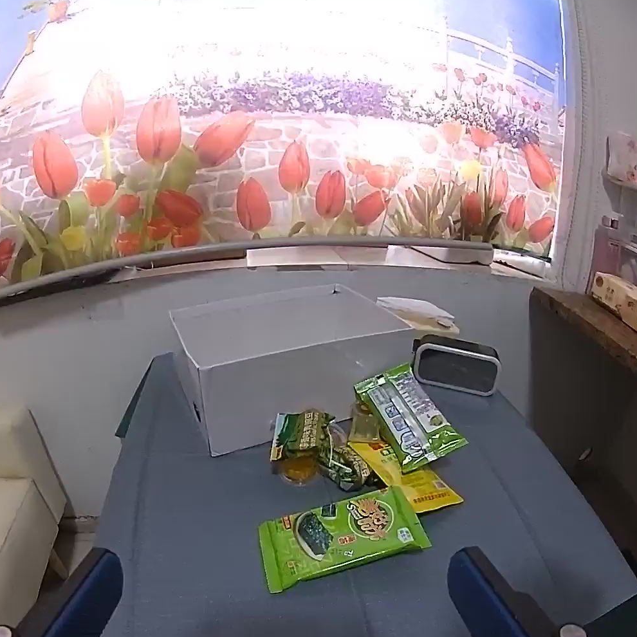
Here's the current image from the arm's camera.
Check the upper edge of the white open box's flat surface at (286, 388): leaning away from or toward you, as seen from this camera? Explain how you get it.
Normal (right, down, forward): x=0.46, y=0.33, z=-0.82
Result: toward me

